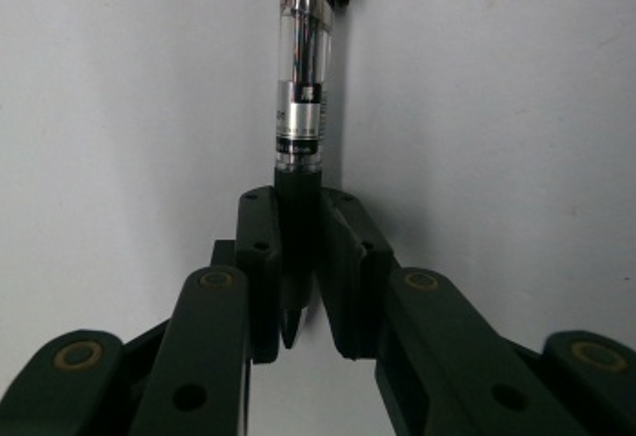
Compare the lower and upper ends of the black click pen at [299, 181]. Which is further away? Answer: lower
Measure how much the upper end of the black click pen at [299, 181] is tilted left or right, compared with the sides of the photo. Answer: right by 2°
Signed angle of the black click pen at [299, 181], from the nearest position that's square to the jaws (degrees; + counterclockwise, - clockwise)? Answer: 0
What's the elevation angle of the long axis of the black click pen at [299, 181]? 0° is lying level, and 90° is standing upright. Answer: 0°
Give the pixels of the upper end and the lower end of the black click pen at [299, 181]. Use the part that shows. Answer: [305, 0] and [294, 348]
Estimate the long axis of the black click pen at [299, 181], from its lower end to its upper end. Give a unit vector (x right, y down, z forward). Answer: [0.05, -0.93, -0.36]
